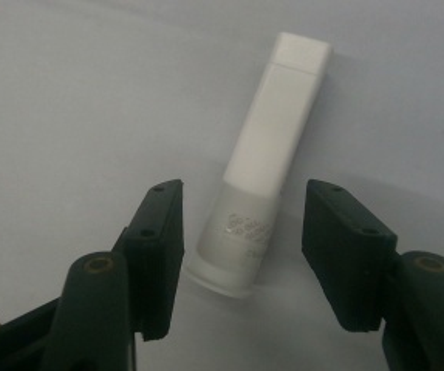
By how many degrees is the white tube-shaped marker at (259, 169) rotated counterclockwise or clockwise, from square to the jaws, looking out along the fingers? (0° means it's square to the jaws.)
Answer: Clockwise by 19°
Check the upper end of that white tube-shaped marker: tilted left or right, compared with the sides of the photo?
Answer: Right
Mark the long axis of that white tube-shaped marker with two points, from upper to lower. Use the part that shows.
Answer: (303, 36) and (217, 292)
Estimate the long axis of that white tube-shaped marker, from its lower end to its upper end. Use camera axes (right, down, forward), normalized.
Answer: [0.32, -0.95, 0.03]
